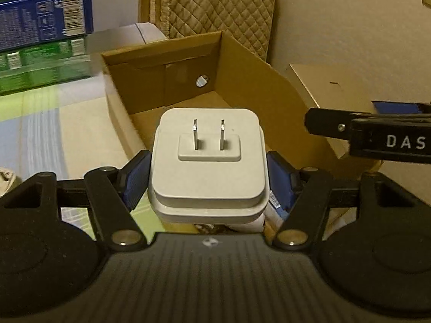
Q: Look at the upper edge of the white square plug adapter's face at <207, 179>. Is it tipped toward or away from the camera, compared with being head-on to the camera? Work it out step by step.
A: Normal (right, down, forward): [0.00, -0.53, -0.85]
Result: Away.
